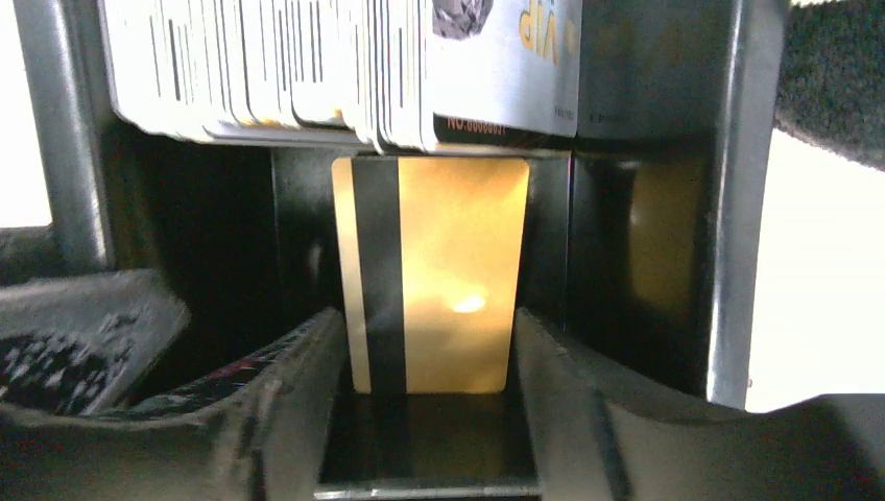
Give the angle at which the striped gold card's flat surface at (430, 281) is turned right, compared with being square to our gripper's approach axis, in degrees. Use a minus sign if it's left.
3
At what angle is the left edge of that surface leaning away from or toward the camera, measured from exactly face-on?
toward by 2°
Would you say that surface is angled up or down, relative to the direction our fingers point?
up
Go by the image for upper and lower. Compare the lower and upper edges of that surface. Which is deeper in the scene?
lower
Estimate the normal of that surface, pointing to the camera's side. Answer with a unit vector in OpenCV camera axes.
(0.05, 0.36, -0.93)
